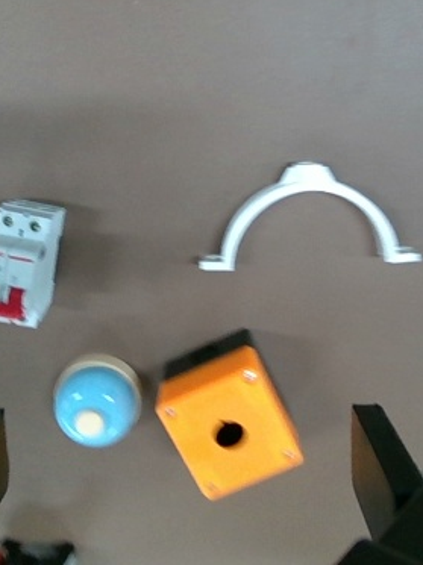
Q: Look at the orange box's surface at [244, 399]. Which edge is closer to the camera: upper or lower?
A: The upper edge
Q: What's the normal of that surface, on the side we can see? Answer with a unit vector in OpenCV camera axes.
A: [-0.02, 0.33, -0.94]
